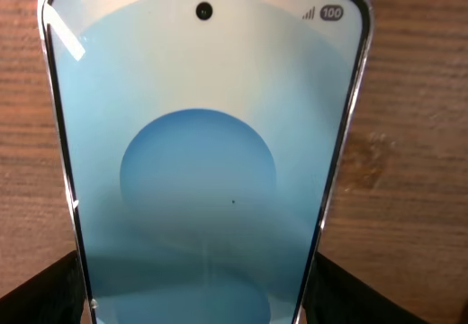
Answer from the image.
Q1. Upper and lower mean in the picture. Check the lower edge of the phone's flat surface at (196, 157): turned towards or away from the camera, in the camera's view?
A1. away

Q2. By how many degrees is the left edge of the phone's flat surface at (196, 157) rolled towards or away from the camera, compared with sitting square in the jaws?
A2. 0 degrees

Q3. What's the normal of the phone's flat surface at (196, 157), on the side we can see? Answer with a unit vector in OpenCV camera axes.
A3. [0.11, 0.34, -0.94]

